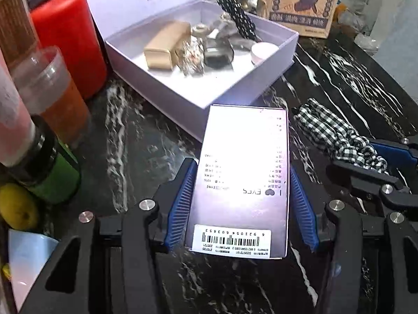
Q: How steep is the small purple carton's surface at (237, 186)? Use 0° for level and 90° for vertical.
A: 9 deg
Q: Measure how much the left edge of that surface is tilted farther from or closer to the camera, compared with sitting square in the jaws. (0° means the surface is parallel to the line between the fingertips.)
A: 2 deg farther
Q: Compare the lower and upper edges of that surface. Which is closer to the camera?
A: lower
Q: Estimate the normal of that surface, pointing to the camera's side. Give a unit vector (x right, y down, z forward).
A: x=-0.14, y=-0.39, z=-0.91
